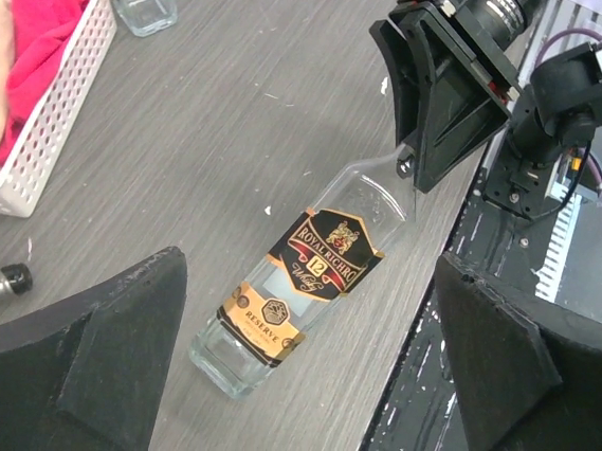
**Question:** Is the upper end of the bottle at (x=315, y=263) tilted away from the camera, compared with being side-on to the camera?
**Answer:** nope

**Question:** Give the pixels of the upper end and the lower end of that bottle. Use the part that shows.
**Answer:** (x=411, y=153) and (x=212, y=380)

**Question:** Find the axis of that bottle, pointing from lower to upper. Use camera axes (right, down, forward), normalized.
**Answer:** [0.65, -0.75, -0.13]

